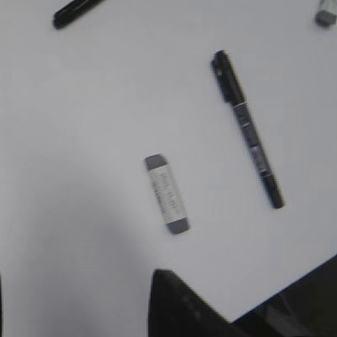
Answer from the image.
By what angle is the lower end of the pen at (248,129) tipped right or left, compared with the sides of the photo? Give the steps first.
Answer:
Ends: lower (279,207); upper (217,52)
Result: right by 22°
